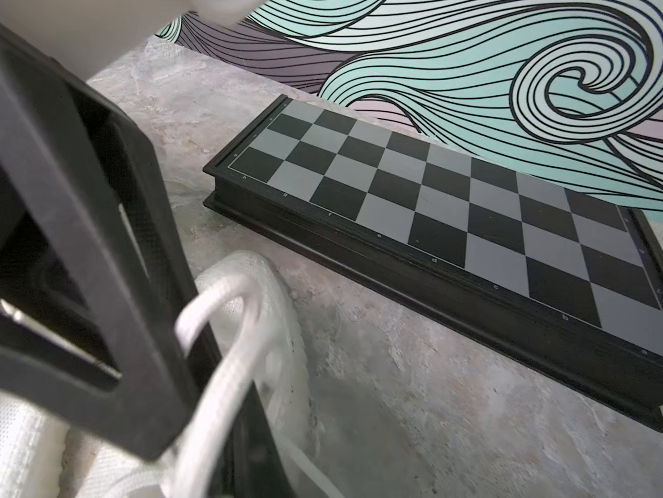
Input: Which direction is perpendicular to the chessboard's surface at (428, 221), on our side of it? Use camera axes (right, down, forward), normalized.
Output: (0.28, -0.63, -0.72)
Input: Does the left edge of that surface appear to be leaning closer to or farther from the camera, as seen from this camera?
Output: Closer
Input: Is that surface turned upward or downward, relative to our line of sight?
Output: Up
